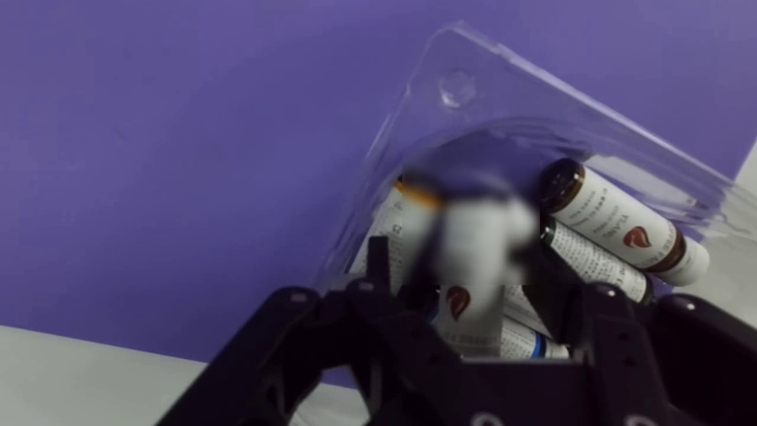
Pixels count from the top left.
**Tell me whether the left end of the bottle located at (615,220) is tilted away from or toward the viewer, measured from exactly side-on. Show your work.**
Ends: left (542,172); right (701,277)
Axis, right to left (right, down, forward): x=-0.85, y=-0.53, z=-0.09
Result: Toward.

